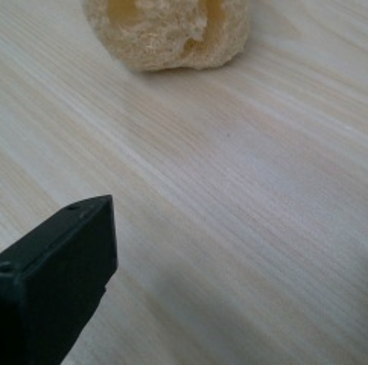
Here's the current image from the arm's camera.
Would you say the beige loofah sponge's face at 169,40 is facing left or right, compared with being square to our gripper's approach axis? right
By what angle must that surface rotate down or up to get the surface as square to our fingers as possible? turn it up by 43°
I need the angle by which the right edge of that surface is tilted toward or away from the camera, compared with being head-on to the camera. away by 8°
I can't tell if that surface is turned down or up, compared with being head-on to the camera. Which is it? down
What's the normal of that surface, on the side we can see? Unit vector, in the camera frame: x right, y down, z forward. x=0.15, y=0.86, z=-0.50
